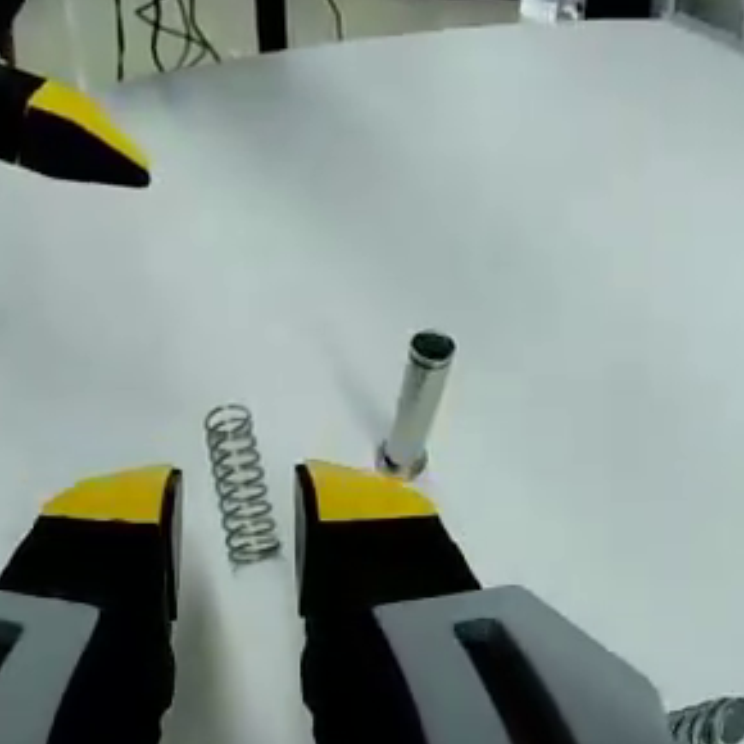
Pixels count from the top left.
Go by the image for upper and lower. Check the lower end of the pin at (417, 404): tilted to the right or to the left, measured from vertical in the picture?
left
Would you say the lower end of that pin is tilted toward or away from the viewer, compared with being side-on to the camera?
away
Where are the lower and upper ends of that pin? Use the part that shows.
(396, 475) and (436, 331)
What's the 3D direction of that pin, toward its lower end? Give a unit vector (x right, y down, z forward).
[-0.08, 0.63, 0.77]
